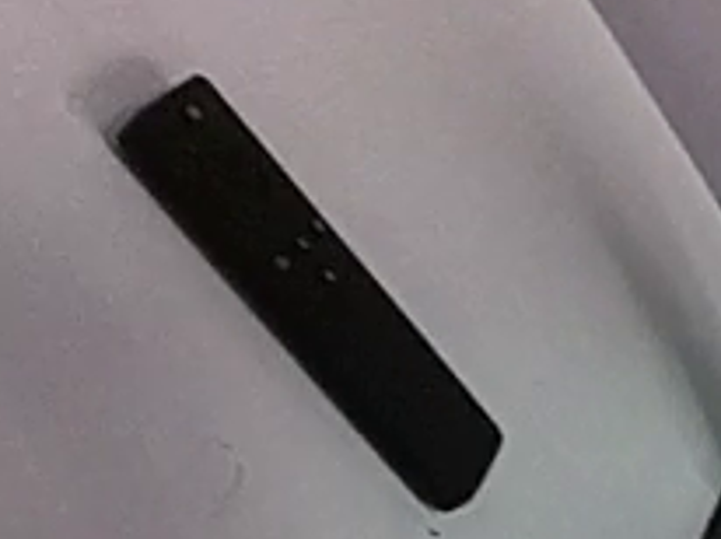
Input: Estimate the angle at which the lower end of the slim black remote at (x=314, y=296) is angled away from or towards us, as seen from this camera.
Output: 7 deg away from us
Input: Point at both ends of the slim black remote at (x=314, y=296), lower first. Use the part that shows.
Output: (x=480, y=490) and (x=149, y=99)
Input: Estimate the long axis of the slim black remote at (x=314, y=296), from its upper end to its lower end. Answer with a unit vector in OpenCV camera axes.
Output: [0.63, 0.76, 0.12]
